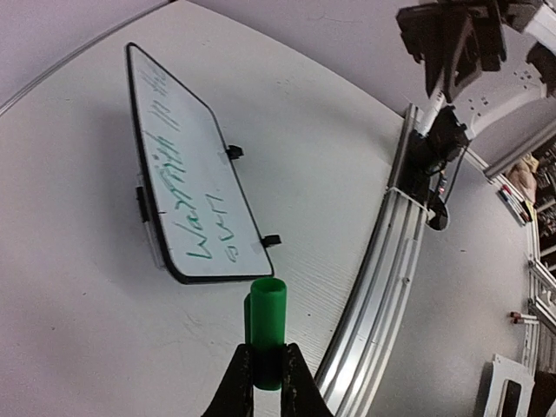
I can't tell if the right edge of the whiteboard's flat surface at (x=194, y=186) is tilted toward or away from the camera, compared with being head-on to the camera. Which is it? Away
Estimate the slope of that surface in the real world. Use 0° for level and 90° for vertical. 52°
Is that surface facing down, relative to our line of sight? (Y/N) N
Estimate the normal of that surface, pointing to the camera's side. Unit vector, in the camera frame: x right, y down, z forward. x=0.87, y=-0.45, z=-0.21
